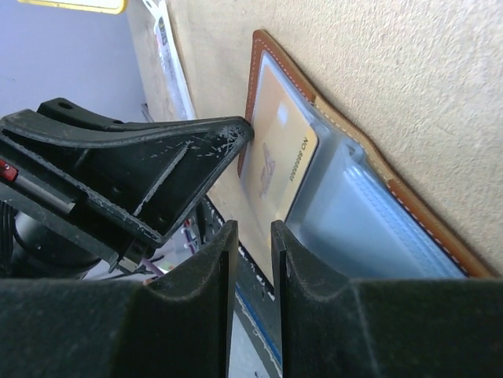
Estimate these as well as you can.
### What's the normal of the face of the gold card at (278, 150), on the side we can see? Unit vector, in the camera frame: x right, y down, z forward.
(-0.93, 0.22, -0.30)

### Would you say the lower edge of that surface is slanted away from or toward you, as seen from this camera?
Away from me

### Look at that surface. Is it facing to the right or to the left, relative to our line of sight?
To the left

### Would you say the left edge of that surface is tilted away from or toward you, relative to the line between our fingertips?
Away from me

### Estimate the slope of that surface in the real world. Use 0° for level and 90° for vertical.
5 degrees

